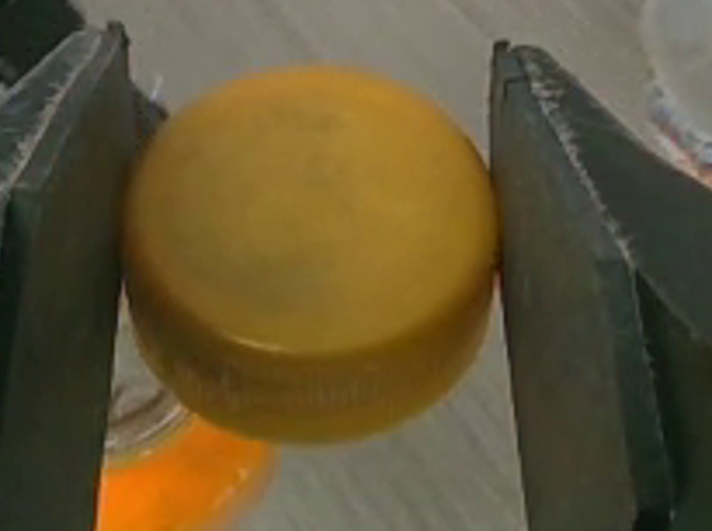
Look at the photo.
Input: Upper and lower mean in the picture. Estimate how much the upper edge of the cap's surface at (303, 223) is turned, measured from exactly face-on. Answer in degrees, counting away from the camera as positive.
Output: 33
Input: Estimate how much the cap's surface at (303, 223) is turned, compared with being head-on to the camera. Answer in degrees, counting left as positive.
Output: 0
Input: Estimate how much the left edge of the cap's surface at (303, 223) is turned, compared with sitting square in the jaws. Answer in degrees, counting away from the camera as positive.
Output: -1
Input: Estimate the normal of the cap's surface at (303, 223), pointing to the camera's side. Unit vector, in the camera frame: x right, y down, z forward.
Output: (0.03, -0.51, -0.86)
